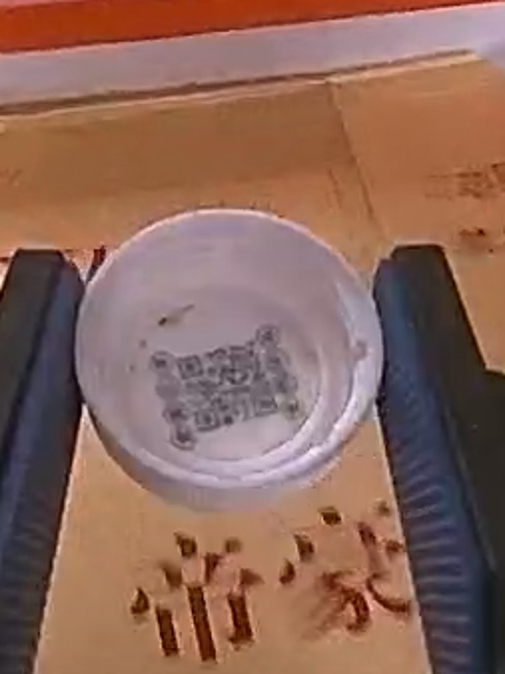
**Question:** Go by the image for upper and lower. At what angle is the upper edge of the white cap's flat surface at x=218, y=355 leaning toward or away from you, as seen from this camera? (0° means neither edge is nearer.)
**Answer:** away by 10 degrees

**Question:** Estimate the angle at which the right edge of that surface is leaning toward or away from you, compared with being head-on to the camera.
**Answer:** away by 5 degrees

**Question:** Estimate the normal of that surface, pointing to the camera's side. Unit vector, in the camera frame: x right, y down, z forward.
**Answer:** (0.11, -0.18, -0.98)

